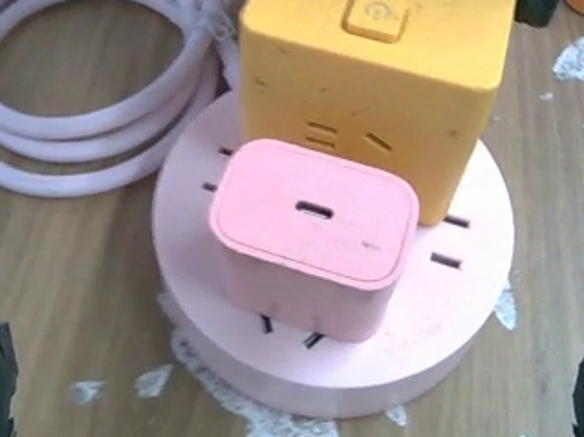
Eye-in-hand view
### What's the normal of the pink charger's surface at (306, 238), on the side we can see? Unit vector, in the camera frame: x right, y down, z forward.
x=-0.01, y=-0.39, z=-0.92

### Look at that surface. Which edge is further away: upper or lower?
the upper edge

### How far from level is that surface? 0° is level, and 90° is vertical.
5°

